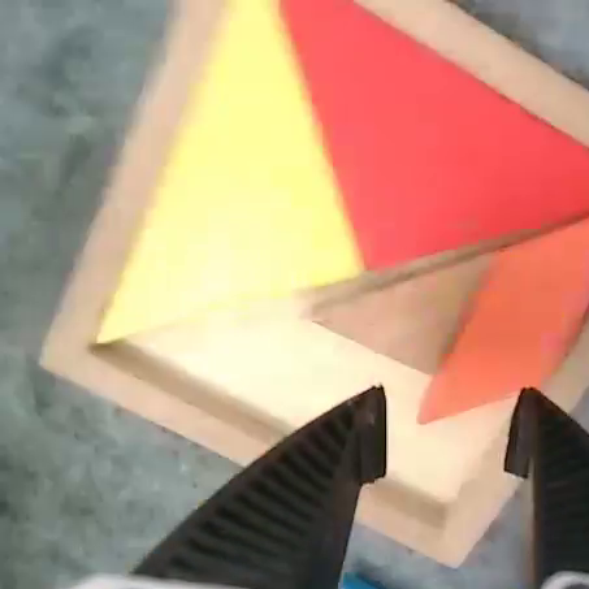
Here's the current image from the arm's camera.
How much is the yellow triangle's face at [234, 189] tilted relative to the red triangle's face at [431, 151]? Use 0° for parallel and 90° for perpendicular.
2°
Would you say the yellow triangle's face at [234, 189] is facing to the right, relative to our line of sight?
no
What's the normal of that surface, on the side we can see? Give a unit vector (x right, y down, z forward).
(-0.23, 0.25, -0.94)
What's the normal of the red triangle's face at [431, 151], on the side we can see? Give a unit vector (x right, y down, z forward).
(-0.21, 0.23, -0.95)
